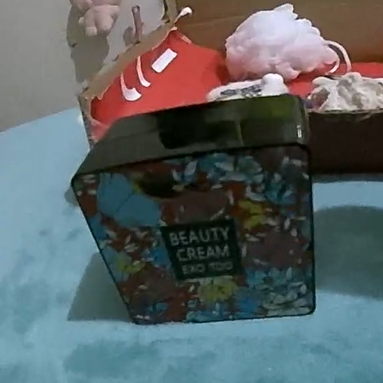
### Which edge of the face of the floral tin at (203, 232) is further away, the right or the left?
left

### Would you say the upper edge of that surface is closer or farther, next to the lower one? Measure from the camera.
closer

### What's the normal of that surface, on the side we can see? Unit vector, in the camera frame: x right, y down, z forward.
x=-0.15, y=0.52, z=-0.84

